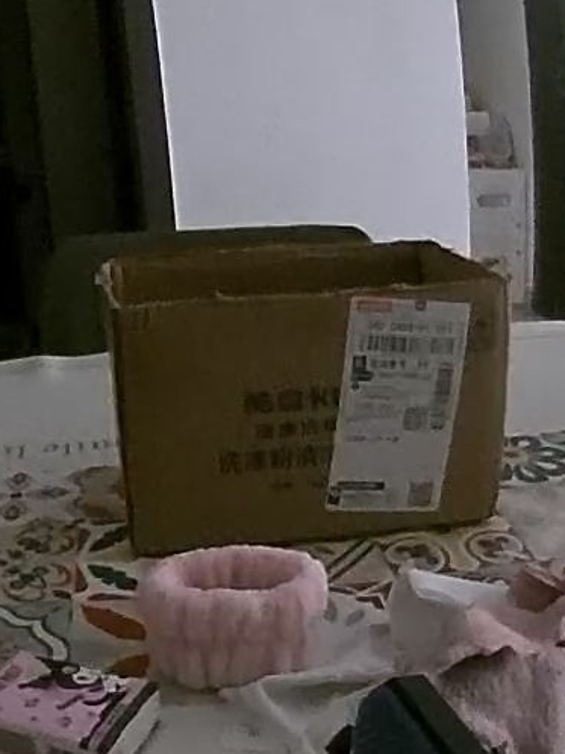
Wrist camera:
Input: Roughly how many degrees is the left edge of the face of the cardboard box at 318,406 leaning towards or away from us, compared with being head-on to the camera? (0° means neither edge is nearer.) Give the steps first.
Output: Normal (right, down, forward): [0.21, 0.31, -0.93]
Result: 15° towards us
